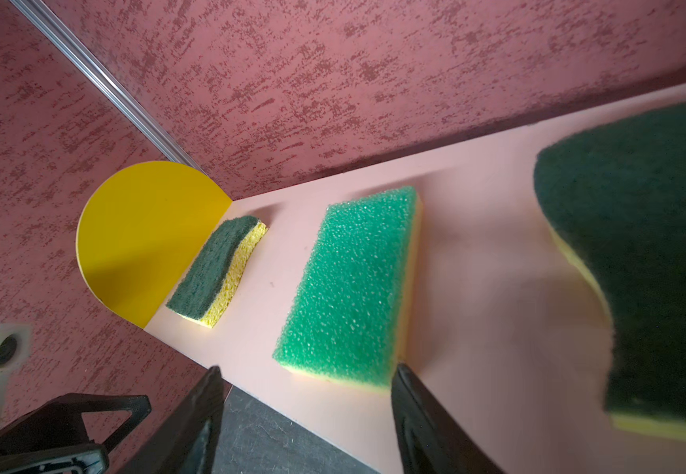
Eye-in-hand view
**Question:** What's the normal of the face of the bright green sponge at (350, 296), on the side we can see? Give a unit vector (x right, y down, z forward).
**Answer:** x=-0.48, y=-0.60, z=-0.64

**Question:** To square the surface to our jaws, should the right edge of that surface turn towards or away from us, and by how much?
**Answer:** Turn it 35° away from us.

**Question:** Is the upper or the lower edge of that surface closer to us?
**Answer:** The lower edge.

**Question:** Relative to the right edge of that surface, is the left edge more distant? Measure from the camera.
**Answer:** Yes.

